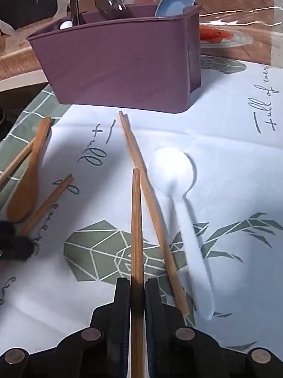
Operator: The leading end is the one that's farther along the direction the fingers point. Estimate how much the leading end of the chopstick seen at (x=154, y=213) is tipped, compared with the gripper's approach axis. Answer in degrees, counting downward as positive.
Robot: -43
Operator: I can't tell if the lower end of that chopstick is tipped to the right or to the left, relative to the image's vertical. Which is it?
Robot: To the right
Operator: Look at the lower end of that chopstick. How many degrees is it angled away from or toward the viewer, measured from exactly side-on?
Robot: Toward the viewer by 39°
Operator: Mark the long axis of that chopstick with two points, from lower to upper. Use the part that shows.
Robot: (x=185, y=315) and (x=121, y=111)
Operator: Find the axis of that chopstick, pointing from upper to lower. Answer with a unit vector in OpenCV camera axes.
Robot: x=0.23, y=0.76, z=-0.62
